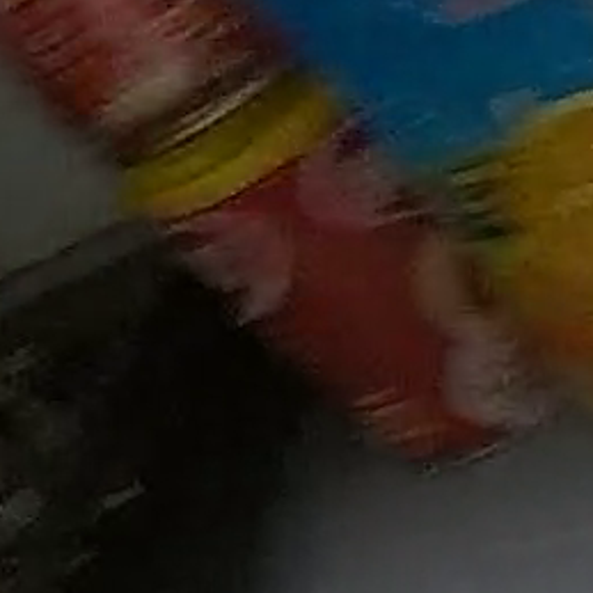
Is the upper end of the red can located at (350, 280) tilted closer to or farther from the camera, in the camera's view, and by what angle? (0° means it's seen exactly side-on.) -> closer by 27 degrees
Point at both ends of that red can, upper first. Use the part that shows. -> (192, 114) and (504, 450)
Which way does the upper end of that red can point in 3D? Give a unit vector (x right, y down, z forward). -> [-0.61, -0.66, -0.43]
